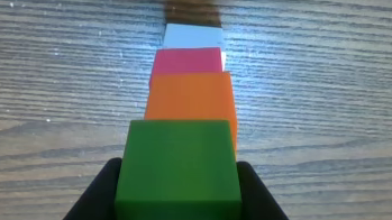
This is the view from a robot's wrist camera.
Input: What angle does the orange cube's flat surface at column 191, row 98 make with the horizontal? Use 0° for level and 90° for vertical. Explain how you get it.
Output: Normal (right, down, forward): x=-0.07, y=-0.70, z=-0.71
Up: x=0.00, y=0.56, z=-0.83
Result: 79°
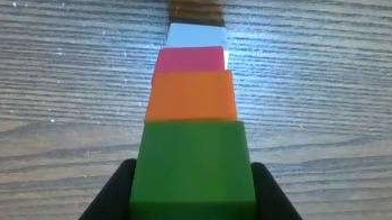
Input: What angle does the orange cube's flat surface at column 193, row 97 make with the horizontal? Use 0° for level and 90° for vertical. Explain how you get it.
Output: Normal (right, down, forward): x=-0.08, y=-0.81, z=-0.59
Up: x=-0.02, y=0.56, z=-0.83
Result: 88°
